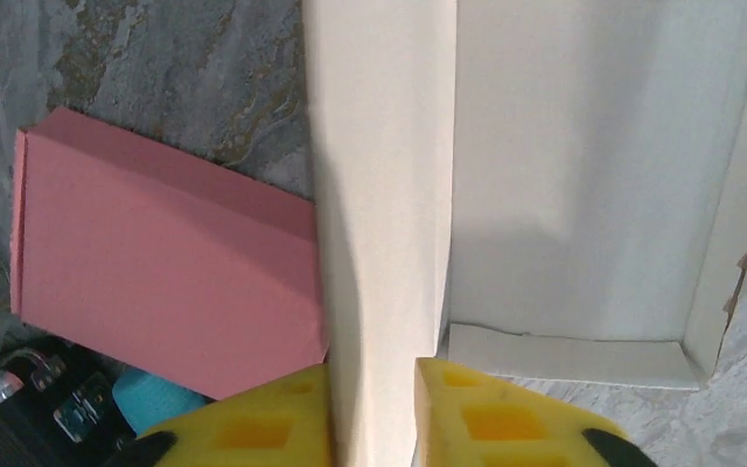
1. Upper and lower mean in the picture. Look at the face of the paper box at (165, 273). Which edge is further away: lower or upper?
Lower
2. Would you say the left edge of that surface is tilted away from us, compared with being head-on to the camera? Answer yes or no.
Yes
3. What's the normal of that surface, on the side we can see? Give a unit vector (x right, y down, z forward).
x=-0.14, y=0.40, z=-0.90
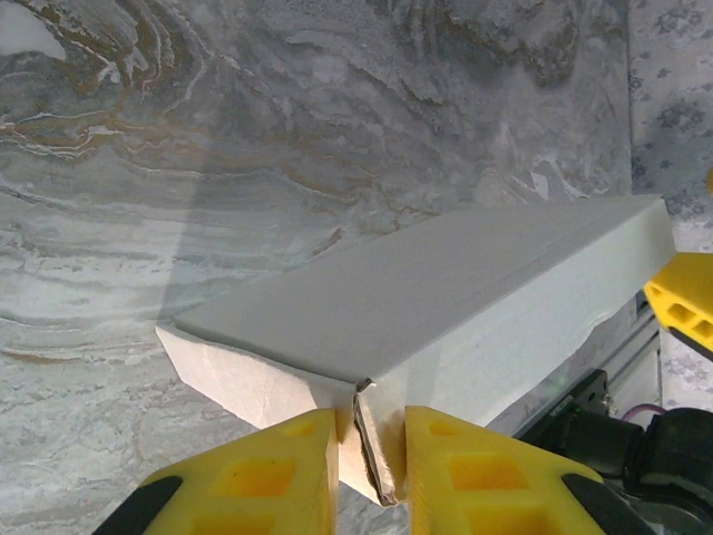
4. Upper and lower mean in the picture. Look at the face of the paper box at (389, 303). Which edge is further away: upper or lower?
Upper
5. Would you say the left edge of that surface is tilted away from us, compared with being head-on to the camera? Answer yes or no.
Yes
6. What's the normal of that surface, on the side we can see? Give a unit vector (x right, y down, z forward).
x=-0.21, y=-0.95, z=-0.24
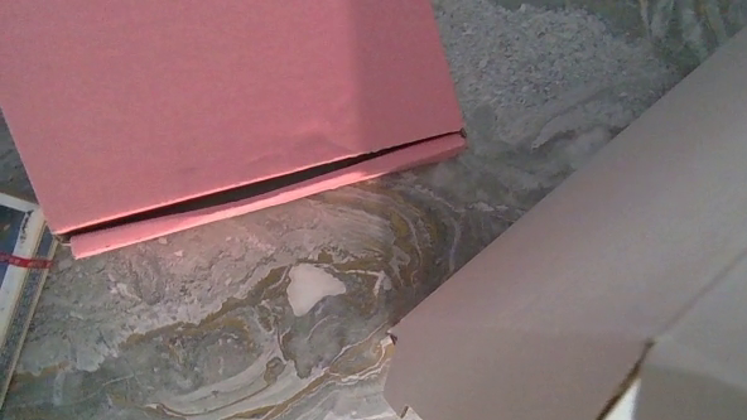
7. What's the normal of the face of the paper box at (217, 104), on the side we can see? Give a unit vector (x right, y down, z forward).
x=0.20, y=-0.13, z=-0.97
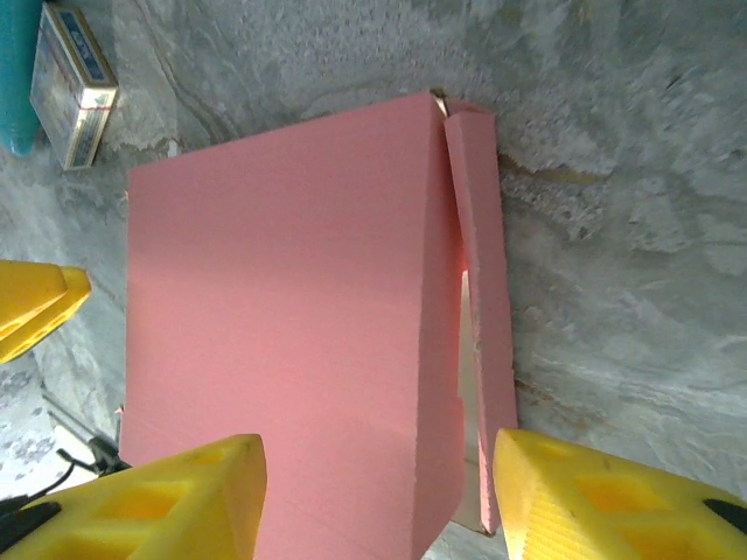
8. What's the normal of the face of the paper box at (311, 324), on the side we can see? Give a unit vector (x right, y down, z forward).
x=-0.64, y=0.05, z=-0.77
